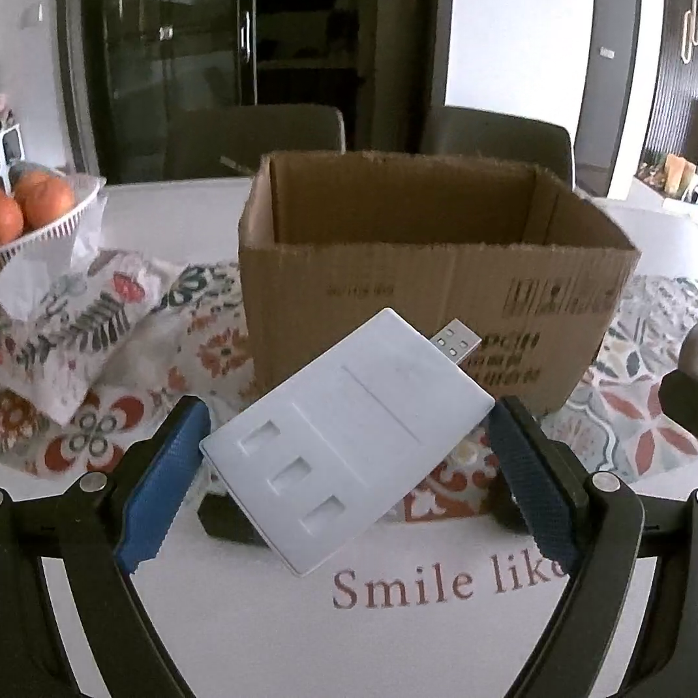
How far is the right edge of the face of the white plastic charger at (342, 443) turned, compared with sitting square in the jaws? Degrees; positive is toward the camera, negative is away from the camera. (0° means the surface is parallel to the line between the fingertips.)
0

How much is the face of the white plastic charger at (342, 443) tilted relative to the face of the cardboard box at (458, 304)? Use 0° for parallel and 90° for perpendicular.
74 degrees.

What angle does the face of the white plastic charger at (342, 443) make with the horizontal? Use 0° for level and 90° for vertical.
17 degrees.

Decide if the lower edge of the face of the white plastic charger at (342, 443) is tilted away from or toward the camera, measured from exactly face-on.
Toward the camera.

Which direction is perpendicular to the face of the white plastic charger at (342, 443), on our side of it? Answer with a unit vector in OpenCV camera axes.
x=0.01, y=-0.48, z=-0.88

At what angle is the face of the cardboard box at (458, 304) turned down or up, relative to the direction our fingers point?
Down by 22 degrees.

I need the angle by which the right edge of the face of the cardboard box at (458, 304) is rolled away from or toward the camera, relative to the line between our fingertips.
Away from the camera by 3 degrees.

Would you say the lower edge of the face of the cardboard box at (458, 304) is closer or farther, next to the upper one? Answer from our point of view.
Farther.

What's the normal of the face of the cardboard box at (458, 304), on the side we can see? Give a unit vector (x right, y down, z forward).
x=0.06, y=0.71, z=-0.71

